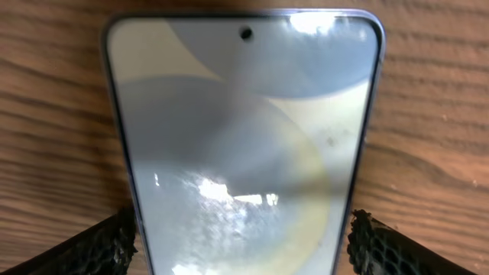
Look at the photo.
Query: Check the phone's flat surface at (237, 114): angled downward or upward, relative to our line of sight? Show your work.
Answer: Normal (right, down, forward): (0.07, 0.34, -0.94)
Result: Down
